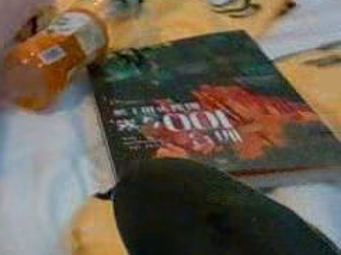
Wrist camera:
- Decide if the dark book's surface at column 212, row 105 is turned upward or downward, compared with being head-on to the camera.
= upward
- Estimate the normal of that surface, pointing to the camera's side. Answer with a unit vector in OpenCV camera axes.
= (0.02, -0.83, -0.55)
